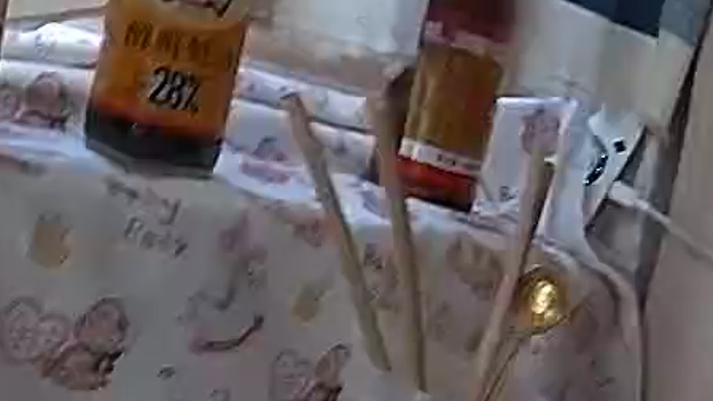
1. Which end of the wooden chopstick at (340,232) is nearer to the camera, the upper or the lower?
upper
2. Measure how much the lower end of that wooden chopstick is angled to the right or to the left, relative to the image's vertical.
right by 19°
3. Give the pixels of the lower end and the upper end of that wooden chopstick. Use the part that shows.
(383,374) and (288,93)
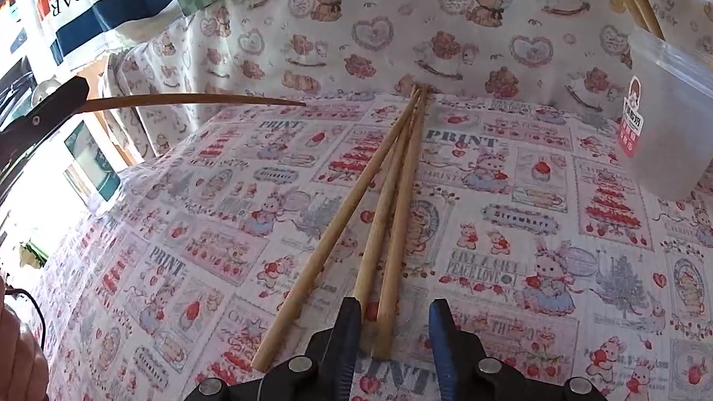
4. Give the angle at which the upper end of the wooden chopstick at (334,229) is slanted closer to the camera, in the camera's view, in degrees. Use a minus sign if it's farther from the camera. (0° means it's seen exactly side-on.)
-36
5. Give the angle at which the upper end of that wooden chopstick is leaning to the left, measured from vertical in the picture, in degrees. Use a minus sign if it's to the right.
-31
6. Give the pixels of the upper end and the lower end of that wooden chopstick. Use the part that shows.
(421,93) and (257,370)
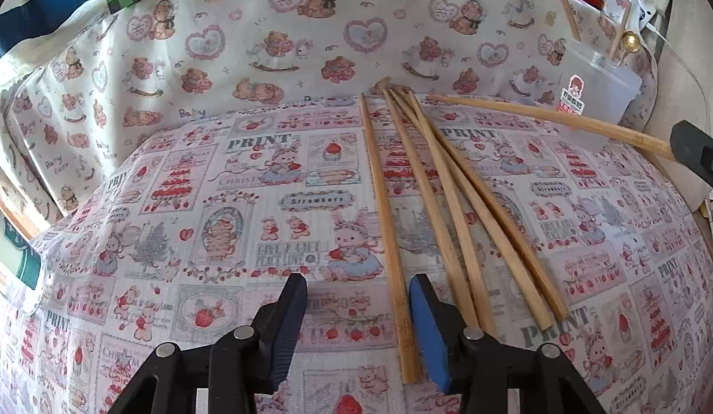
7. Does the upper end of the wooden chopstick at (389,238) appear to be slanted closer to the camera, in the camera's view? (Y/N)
N
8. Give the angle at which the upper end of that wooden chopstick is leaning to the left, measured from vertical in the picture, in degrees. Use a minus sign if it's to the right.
10
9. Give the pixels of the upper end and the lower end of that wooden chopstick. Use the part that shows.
(360,94) and (412,383)
